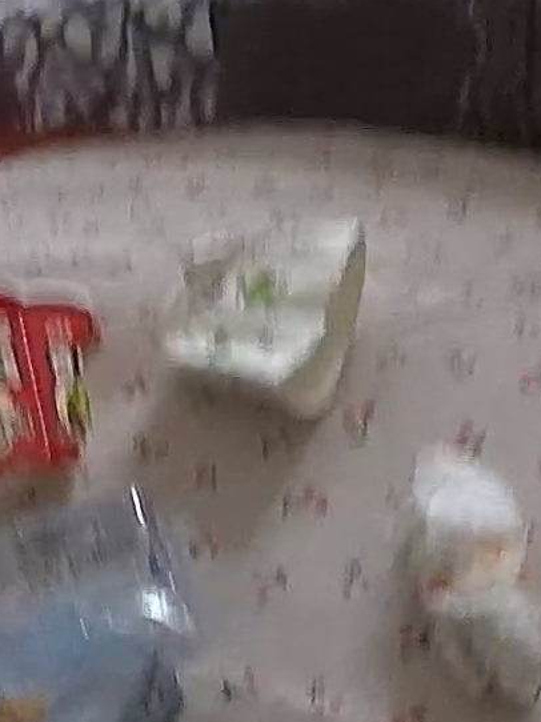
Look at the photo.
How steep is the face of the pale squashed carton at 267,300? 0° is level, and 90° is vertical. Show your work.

Normal (right, down, forward): (-0.39, -0.60, -0.70)
Up: (-0.24, -0.70, -0.67)
Result: 11 degrees

